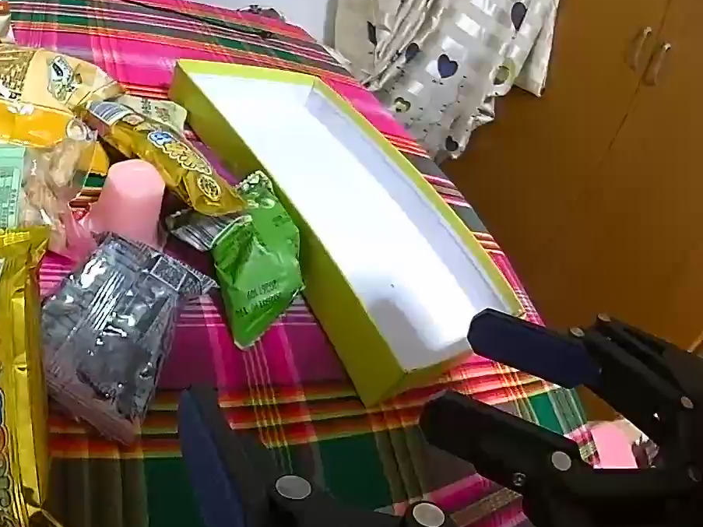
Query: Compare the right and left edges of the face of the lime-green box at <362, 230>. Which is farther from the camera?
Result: The right edge
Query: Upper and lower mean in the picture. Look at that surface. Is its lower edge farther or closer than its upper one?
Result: Closer
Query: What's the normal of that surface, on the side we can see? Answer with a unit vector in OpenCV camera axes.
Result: x=0.49, y=-0.67, z=-0.56
